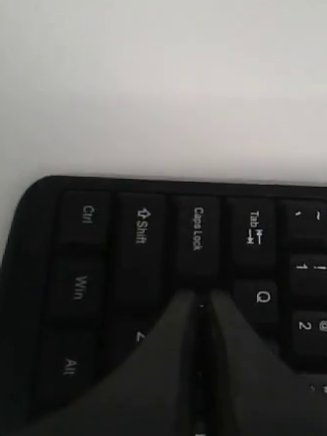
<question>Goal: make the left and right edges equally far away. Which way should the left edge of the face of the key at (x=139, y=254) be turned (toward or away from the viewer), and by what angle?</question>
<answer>Turn it toward the viewer by 3°</answer>
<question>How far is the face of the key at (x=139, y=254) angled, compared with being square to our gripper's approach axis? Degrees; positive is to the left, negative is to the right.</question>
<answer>-2</answer>
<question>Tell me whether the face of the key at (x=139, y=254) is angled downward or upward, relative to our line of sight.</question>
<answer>Up</answer>
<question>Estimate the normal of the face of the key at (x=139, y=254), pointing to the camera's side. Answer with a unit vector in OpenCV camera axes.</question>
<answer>x=0.00, y=-0.33, z=-0.94</answer>
